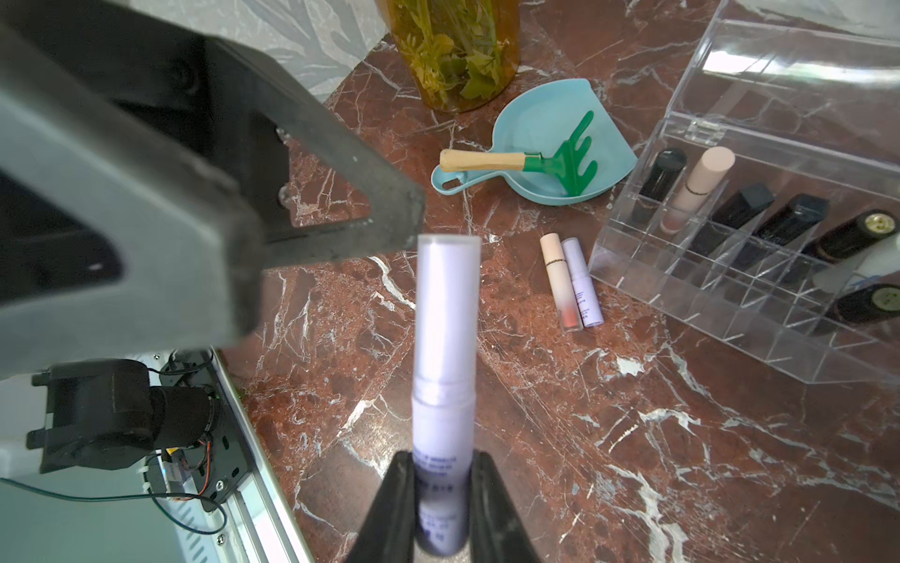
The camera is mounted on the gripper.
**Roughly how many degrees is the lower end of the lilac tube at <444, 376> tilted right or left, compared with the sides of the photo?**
left by 1 degree

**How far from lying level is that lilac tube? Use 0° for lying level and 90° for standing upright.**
21 degrees

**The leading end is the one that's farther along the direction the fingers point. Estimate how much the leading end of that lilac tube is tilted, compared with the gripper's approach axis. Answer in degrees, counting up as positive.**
67

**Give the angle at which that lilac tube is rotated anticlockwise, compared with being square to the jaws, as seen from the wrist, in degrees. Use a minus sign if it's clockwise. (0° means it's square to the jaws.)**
-1

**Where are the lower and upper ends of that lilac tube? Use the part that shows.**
<440, 555> and <447, 235>

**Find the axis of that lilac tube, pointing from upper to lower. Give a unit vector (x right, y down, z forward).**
[-0.02, 1.00, 0.06]

